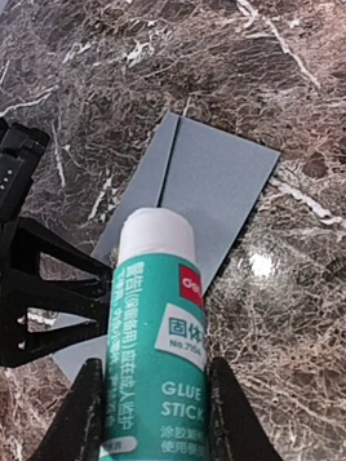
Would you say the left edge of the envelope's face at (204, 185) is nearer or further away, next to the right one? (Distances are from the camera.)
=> Further away.
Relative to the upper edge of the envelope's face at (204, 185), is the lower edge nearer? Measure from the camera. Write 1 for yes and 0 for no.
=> 1
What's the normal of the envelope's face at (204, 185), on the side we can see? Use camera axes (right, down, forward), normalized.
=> x=-0.58, y=-0.26, z=-0.77
